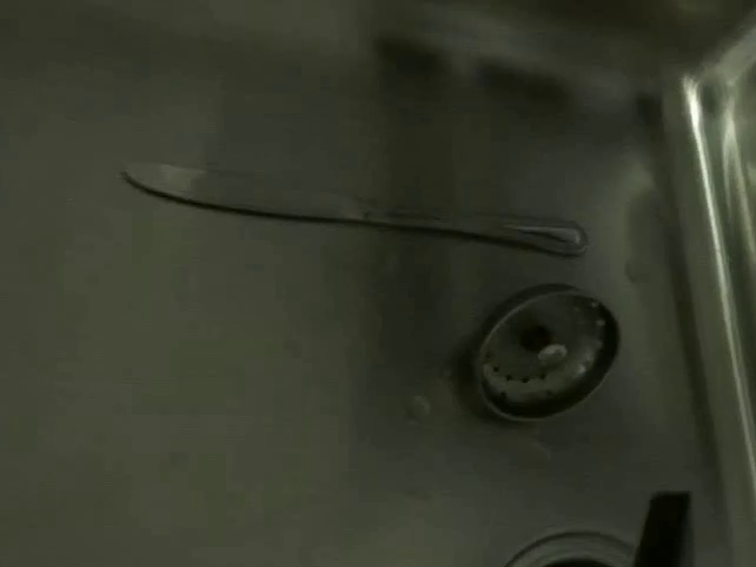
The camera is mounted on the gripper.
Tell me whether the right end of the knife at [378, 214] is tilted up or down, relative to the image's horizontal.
Down

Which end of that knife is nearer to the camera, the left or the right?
The left end

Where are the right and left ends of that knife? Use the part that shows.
[588, 245] and [120, 176]

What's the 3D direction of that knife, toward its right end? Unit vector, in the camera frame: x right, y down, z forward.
x=0.97, y=0.07, z=0.24

